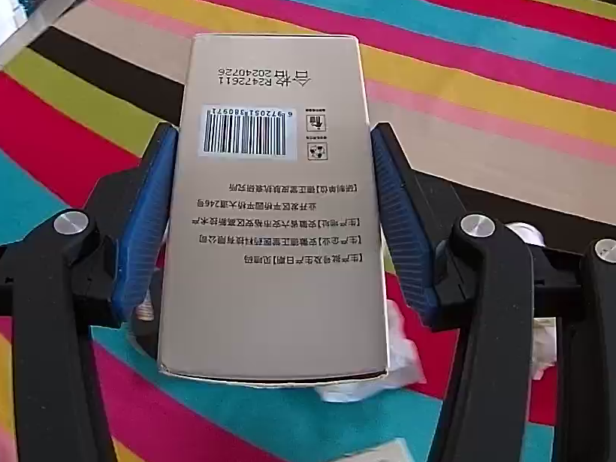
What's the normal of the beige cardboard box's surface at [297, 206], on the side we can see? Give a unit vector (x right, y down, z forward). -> (0.13, -0.33, -0.93)
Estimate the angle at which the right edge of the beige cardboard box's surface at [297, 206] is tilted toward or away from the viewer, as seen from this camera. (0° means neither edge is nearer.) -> 7 degrees away
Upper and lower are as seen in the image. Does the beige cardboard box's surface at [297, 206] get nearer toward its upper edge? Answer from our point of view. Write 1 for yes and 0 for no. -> 0
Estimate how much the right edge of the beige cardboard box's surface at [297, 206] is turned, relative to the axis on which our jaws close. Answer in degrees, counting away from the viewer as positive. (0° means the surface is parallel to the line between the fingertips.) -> 4
